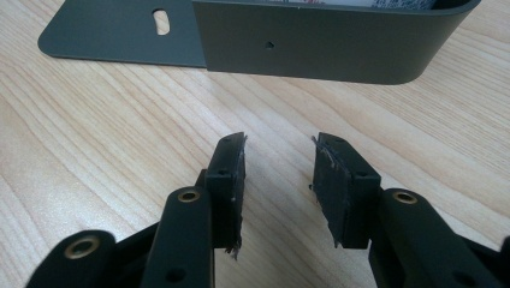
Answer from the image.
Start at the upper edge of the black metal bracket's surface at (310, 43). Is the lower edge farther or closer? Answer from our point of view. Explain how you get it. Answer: Normal (right, down, forward): (-0.09, 0.88, -0.47)
Result: Farther.
